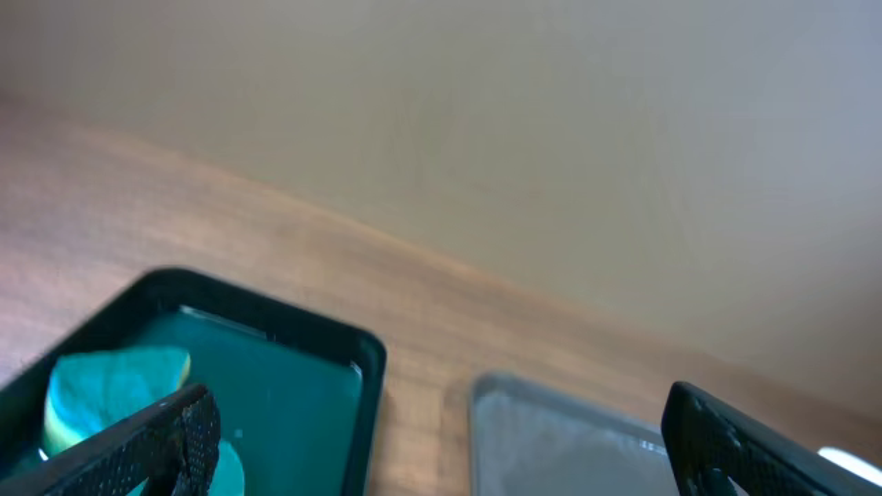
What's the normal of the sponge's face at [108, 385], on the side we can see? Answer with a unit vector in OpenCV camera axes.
[0.39, -0.81, -0.43]

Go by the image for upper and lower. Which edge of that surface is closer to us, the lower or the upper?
lower

